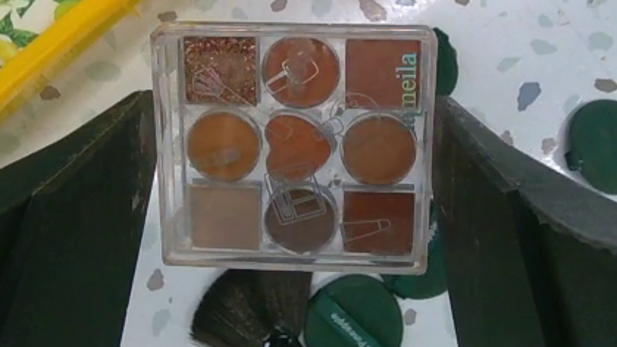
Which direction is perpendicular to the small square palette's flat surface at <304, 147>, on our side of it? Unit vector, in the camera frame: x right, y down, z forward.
x=-0.08, y=0.41, z=-0.91
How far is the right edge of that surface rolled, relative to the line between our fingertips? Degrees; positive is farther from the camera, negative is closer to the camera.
-4
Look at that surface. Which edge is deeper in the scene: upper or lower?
the lower edge
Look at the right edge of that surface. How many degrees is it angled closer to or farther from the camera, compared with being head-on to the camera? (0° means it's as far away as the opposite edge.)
5 degrees closer to the camera
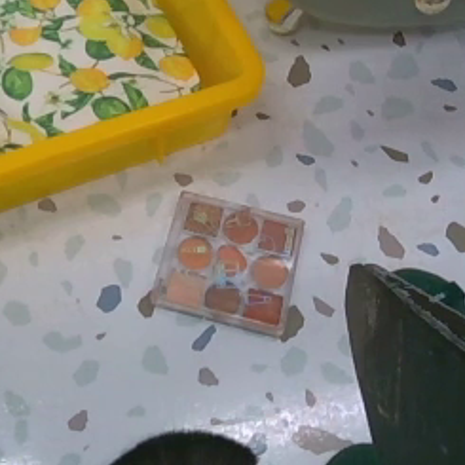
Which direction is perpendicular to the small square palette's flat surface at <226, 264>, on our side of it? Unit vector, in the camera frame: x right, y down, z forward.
x=0.08, y=-0.37, z=-0.92
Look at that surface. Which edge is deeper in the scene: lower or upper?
the upper edge
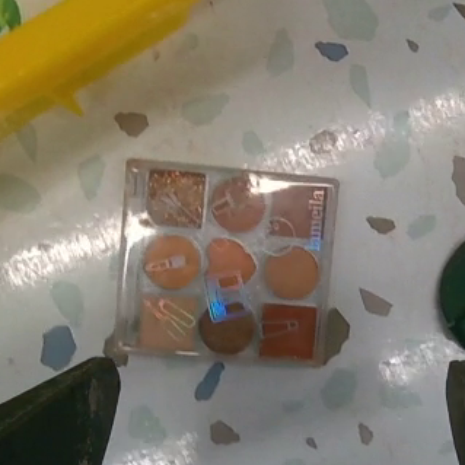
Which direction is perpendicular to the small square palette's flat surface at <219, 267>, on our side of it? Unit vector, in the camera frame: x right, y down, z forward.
x=-0.09, y=-0.09, z=-0.99
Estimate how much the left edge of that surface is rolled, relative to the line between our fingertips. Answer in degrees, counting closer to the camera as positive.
2
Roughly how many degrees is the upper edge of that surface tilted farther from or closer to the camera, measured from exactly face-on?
2 degrees farther from the camera
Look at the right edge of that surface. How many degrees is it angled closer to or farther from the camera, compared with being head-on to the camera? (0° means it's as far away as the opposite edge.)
7 degrees closer to the camera
